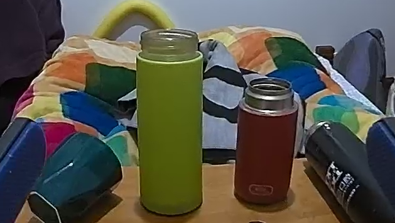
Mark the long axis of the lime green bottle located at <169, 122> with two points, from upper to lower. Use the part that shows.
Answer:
<170, 29> and <170, 215>
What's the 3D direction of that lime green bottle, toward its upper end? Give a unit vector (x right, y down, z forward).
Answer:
x=0.02, y=-0.93, z=-0.37
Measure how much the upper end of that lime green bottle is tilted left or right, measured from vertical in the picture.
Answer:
0°
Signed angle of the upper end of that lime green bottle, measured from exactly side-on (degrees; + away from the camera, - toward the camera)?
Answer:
-25
